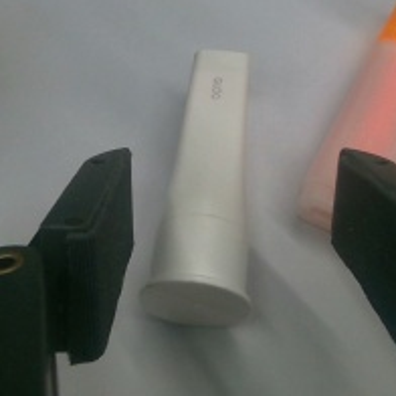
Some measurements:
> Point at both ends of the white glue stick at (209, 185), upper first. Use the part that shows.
(218, 51) and (199, 325)
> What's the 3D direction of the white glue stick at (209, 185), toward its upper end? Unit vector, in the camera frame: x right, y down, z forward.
(0.07, -0.82, 0.57)
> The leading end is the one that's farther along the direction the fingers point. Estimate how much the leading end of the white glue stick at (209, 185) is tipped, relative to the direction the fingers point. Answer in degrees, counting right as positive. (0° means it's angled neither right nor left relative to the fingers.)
6
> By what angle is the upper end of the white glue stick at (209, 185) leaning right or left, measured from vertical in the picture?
4 degrees right
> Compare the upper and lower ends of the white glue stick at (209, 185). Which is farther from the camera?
upper
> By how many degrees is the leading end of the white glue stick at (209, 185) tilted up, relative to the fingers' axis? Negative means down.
32
